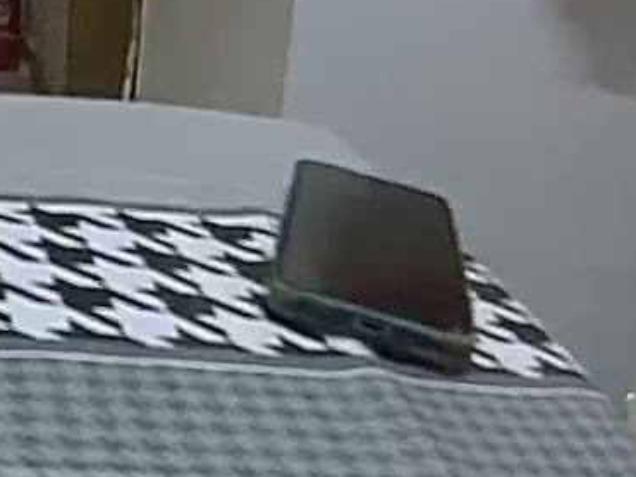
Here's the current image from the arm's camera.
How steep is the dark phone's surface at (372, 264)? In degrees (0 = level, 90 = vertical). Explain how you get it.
Normal (right, down, forward): [0.20, -0.92, -0.35]
Up: [0.21, -0.92, -0.33]
Result: 2°.
